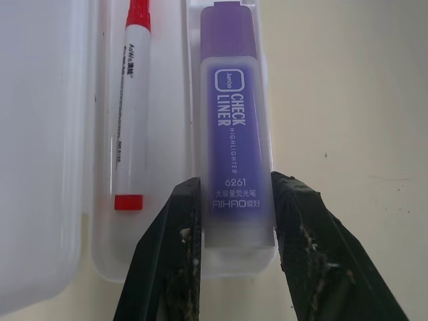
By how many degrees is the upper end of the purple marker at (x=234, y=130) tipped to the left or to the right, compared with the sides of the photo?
2 deg to the left
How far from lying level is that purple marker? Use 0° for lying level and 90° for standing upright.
12 deg
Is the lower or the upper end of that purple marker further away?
the upper end
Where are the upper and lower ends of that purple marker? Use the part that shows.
(x=228, y=1) and (x=238, y=247)
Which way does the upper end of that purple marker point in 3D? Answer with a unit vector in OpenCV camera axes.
[-0.01, -0.94, 0.35]
